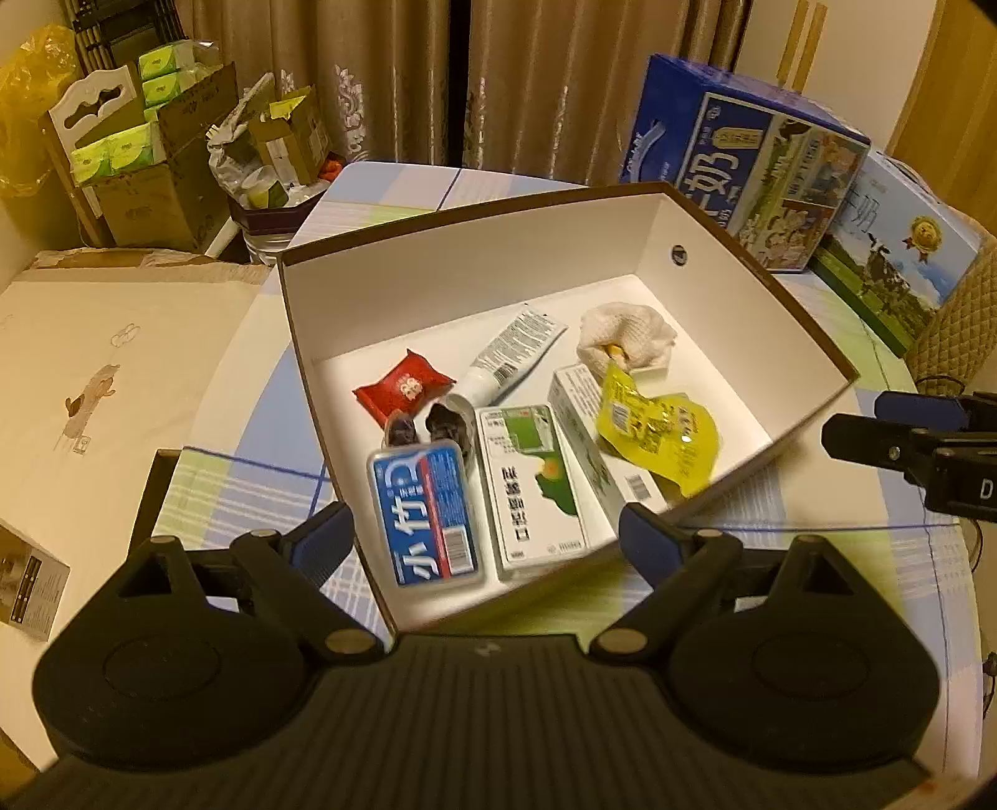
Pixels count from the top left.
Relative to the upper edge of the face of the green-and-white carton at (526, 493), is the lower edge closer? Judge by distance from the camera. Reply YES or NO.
YES
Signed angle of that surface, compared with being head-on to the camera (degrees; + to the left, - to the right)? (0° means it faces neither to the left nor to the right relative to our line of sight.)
-10
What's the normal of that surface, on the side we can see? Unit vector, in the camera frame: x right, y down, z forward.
[0.11, -0.55, -0.83]
